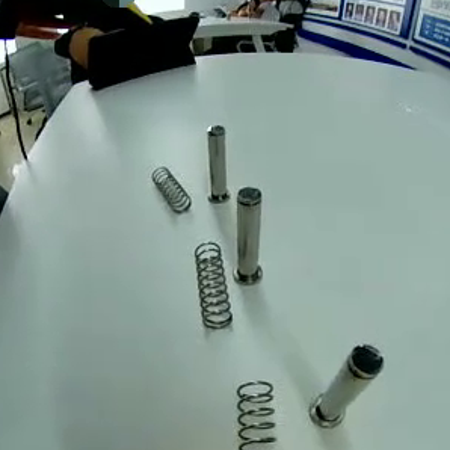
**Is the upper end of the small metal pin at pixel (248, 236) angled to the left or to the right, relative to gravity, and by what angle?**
0°

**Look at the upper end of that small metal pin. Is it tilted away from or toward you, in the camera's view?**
toward

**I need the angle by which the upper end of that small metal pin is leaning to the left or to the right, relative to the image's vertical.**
0°

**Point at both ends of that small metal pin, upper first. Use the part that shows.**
(249, 188) and (248, 284)

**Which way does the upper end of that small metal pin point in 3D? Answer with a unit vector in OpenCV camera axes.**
[-0.05, -0.75, -0.66]

